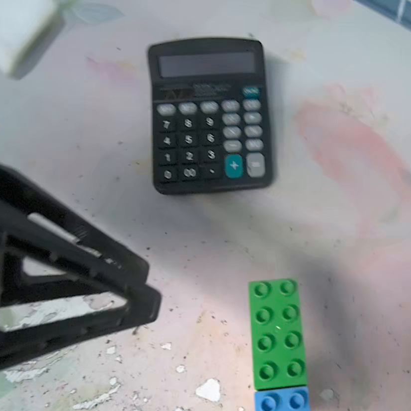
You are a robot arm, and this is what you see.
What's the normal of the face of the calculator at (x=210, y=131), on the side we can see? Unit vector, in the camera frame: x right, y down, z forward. (-0.17, -0.42, -0.89)
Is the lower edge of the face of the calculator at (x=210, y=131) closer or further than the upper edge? closer
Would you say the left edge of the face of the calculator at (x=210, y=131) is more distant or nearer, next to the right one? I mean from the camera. more distant
